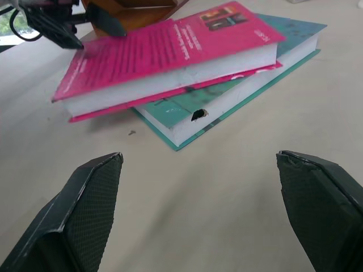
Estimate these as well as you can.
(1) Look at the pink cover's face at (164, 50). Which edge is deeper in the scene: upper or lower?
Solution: the upper edge
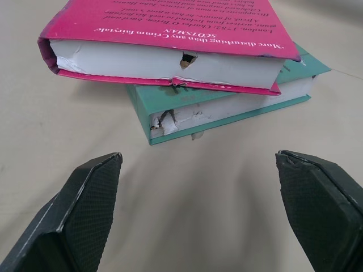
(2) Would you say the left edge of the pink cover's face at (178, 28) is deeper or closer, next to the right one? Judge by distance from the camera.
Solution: closer
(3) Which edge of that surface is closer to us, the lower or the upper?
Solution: the lower edge
